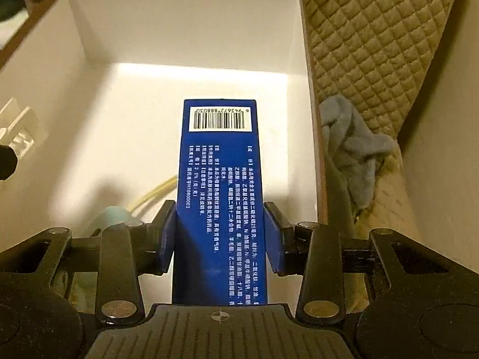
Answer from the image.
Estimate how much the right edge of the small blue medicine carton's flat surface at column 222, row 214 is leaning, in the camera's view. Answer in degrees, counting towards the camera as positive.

0

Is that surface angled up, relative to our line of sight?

Yes

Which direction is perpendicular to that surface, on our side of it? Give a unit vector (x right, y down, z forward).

x=0.04, y=-0.47, z=-0.88

